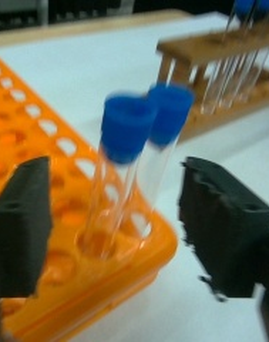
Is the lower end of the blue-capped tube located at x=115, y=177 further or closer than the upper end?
further

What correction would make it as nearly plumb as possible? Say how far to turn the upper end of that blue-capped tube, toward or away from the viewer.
turn it 2 deg away from the viewer

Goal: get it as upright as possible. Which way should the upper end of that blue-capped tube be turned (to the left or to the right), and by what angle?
turn it 2 deg to the right

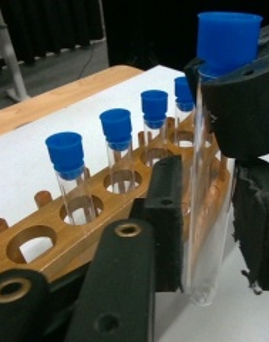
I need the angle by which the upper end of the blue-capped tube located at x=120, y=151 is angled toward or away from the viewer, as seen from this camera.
33 deg toward the viewer

